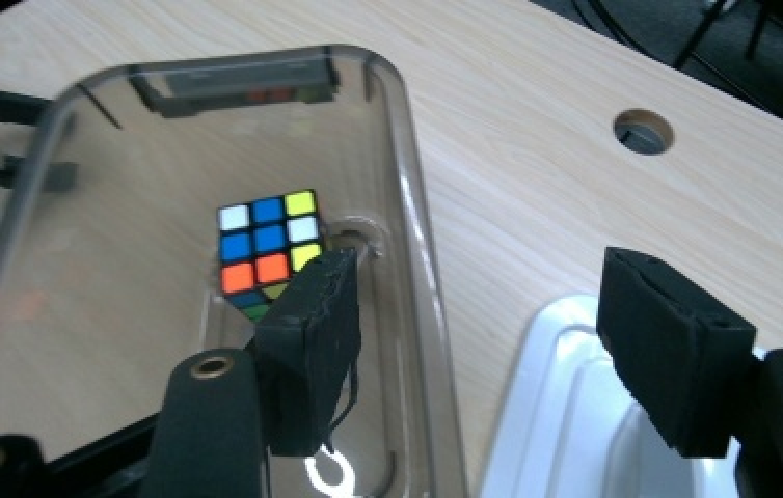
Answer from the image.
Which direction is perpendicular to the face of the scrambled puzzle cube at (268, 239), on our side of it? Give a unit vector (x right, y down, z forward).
(-0.08, -0.46, -0.89)

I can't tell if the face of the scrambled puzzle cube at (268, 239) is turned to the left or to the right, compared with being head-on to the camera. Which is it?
Left

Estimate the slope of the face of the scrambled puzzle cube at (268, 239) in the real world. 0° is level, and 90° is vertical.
1°

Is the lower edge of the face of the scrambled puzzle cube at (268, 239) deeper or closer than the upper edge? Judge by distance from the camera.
Closer

